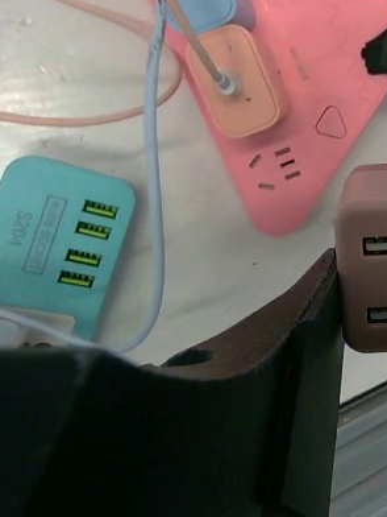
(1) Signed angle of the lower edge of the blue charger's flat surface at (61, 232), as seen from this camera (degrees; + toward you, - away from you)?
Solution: -5
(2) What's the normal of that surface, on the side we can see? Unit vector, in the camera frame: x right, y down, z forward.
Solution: [0.14, 0.12, -0.98]
